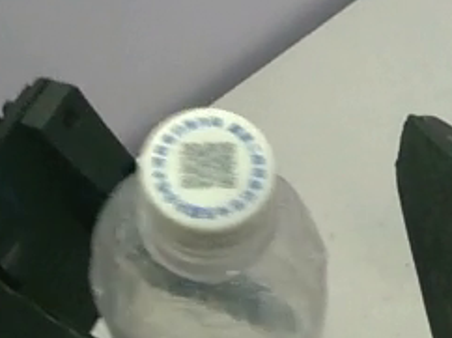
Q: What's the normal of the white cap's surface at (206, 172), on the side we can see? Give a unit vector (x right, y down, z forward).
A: x=0.08, y=-0.33, z=-0.94
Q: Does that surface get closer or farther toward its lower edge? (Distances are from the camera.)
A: closer
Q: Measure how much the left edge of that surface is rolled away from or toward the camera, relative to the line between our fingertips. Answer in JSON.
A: {"direction": "toward", "degrees": 2}
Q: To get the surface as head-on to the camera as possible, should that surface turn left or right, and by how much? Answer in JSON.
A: {"turn": "left", "degrees": 3}
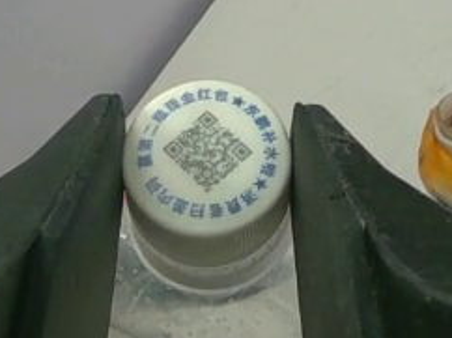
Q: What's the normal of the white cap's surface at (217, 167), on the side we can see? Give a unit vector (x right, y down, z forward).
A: x=0.00, y=-0.47, z=-0.88
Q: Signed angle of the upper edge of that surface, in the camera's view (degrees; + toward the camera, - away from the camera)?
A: -28
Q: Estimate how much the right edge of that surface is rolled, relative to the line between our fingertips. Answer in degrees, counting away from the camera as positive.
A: 0
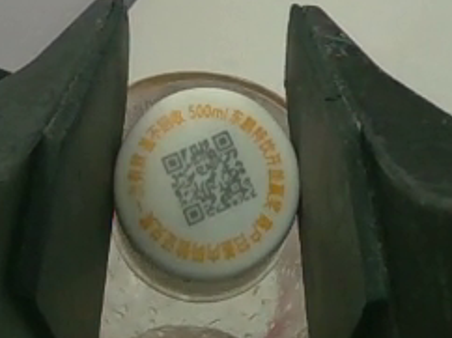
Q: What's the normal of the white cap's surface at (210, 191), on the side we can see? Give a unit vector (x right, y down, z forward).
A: x=0.02, y=-0.07, z=-1.00
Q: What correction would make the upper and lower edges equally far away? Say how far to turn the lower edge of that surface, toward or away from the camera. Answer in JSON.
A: {"turn": "away", "degrees": 2}
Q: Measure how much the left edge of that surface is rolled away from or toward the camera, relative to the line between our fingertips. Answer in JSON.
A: {"direction": "toward", "degrees": 1}
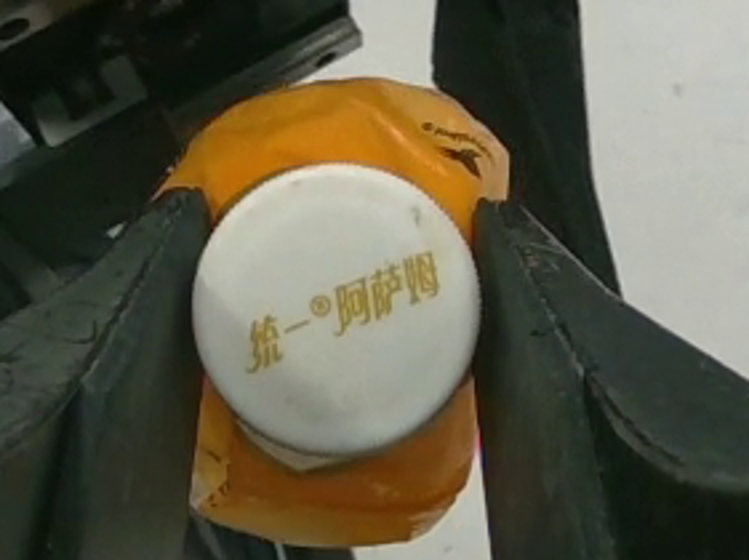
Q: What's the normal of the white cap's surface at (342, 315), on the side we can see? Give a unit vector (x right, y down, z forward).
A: x=0.01, y=-0.06, z=-1.00
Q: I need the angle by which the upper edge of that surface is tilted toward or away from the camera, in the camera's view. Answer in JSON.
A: {"direction": "away", "degrees": 1}
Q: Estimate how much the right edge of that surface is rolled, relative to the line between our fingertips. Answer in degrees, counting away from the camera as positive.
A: 0
